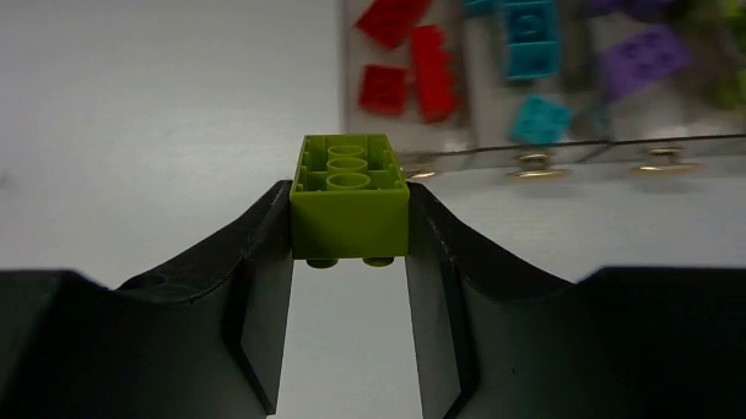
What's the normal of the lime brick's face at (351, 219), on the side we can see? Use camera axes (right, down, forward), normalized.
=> x=0.08, y=0.37, z=-0.93
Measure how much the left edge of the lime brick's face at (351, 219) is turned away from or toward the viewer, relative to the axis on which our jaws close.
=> 3° toward
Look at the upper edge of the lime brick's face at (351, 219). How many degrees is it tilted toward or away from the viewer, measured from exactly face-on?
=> 23° toward
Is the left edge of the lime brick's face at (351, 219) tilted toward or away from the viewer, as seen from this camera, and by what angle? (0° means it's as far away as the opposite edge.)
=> 3° toward
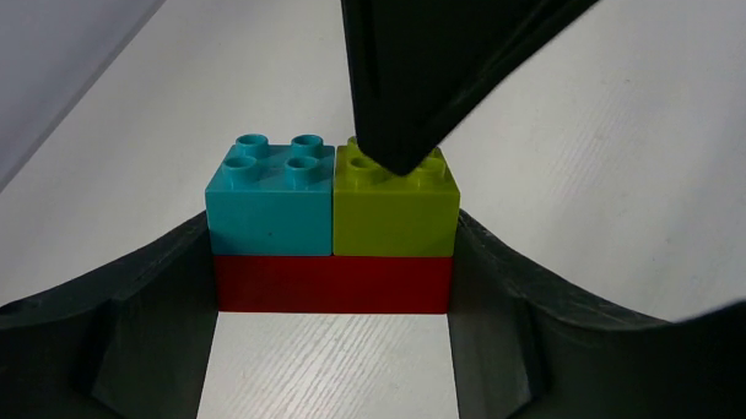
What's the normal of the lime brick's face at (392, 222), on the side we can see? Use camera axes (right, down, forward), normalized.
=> x=0.05, y=0.47, z=-0.88
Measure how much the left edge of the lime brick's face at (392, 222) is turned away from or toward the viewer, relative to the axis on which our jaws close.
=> 1° toward
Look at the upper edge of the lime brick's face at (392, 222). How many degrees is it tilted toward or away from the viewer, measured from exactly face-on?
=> 30° toward
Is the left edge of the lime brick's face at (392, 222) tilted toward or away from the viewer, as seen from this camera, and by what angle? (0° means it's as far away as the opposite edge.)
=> 6° toward
